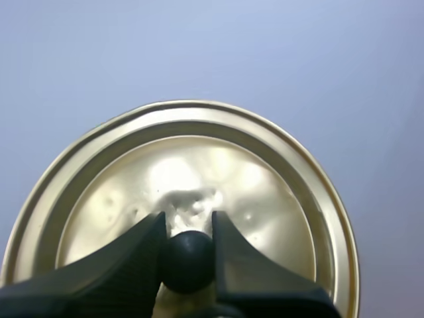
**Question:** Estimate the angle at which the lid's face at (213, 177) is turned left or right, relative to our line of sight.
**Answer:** 2 degrees right

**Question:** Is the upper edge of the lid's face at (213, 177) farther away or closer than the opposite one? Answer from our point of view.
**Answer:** Farther away

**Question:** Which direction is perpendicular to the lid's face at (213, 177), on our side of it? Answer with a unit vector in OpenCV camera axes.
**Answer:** x=0.03, y=-0.23, z=-0.97

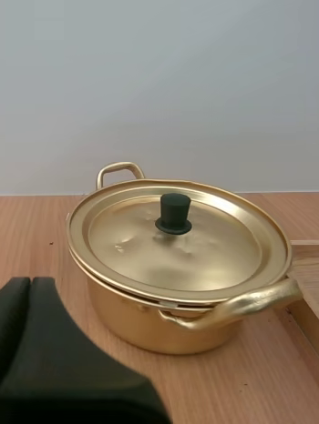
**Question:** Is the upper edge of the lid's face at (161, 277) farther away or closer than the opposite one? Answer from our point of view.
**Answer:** Farther away

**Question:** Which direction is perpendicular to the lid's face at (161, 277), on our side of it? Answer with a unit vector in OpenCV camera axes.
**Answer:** x=0.08, y=-0.87, z=-0.49

